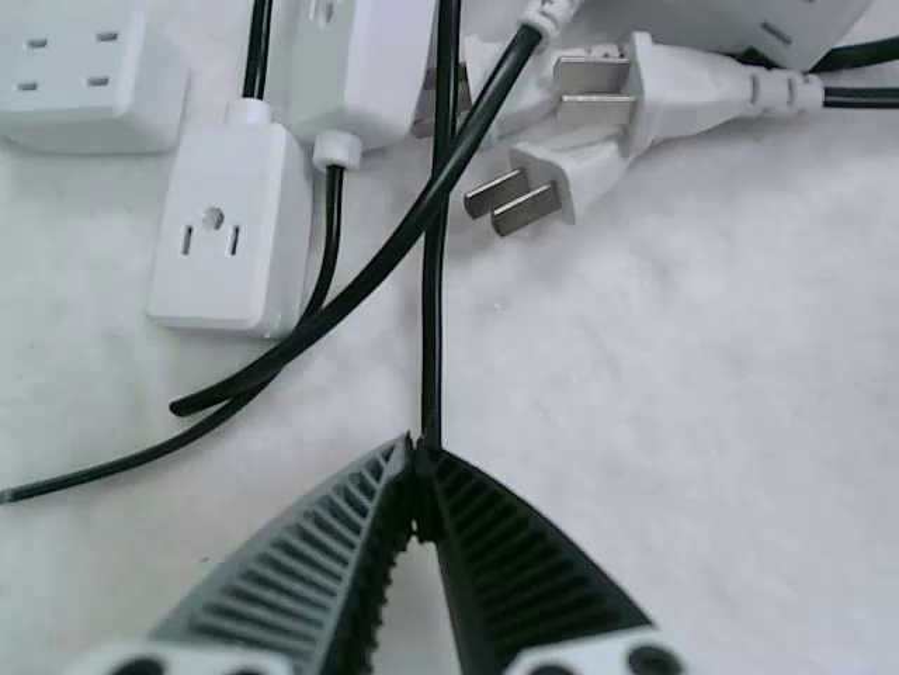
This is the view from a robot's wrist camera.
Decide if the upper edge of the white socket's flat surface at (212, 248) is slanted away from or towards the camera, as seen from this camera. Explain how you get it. Normal (right, down, forward): x=-0.21, y=-0.16, z=-0.97
Result: away
